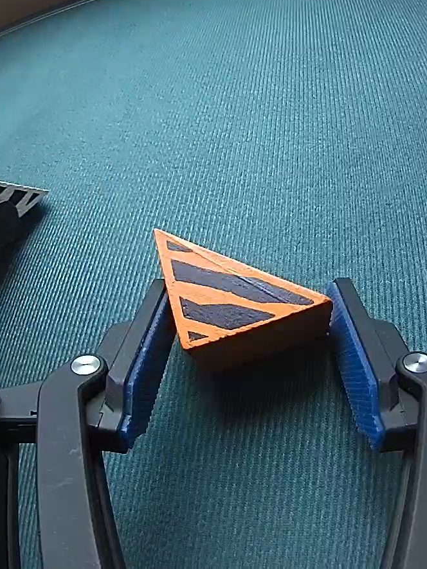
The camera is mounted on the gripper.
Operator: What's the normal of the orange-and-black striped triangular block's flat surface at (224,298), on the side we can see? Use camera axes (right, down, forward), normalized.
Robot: [-0.19, -0.47, -0.86]
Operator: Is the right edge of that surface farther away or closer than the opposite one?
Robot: closer
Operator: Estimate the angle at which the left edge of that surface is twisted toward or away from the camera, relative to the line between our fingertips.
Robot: 6 degrees away
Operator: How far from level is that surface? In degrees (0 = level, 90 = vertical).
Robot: 6 degrees
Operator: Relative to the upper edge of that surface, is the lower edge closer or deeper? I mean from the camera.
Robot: closer
